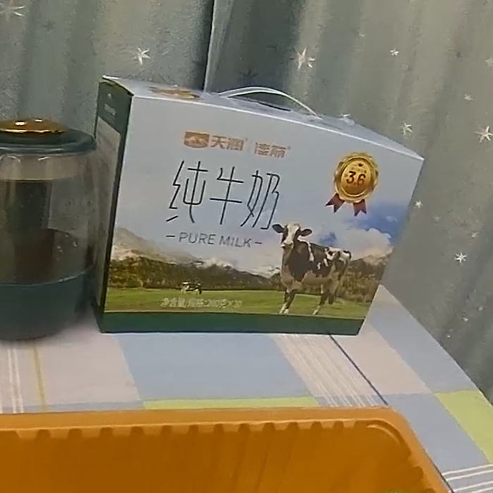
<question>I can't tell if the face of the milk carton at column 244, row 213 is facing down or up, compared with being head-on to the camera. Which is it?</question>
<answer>Down</answer>
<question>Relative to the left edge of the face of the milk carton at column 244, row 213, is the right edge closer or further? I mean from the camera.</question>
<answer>Further</answer>
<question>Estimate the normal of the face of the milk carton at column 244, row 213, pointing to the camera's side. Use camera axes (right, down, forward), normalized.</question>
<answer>[0.39, 0.39, -0.83]</answer>
